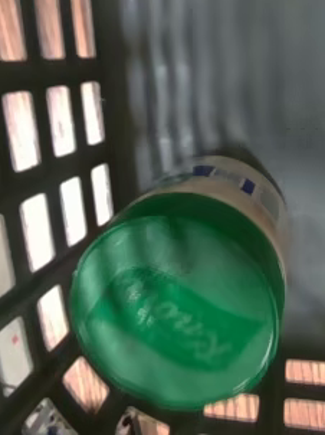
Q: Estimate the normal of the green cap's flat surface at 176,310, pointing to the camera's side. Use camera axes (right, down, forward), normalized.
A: [-0.26, 0.35, -0.90]
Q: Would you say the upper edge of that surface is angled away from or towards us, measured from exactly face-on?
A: Towards.
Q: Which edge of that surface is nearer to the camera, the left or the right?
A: Right.
